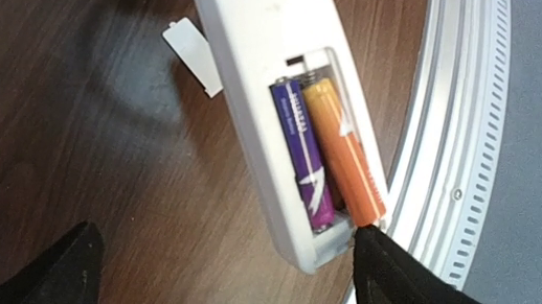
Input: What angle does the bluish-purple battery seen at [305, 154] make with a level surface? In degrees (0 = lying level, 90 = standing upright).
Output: 10 degrees
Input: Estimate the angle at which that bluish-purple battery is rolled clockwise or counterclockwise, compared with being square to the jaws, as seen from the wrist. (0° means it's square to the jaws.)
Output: 20 degrees counterclockwise
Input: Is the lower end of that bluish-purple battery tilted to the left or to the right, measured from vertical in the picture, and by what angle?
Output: 16 degrees to the right
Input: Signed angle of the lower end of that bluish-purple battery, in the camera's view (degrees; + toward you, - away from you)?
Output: -16
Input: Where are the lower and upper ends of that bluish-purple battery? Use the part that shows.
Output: [326, 229] and [282, 79]
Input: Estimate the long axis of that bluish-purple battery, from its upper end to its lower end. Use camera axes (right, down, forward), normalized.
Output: x=0.29, y=0.93, z=0.23
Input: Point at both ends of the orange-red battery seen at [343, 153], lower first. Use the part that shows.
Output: [371, 223] and [312, 84]
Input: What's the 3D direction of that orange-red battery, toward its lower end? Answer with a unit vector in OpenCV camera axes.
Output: x=0.41, y=0.90, z=0.15
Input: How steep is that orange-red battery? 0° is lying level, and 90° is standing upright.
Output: 4 degrees
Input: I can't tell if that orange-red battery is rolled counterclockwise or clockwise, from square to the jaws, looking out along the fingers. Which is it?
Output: Counterclockwise
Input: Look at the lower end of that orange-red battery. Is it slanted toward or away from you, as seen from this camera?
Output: Away from me
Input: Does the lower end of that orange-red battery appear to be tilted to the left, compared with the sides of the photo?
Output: No
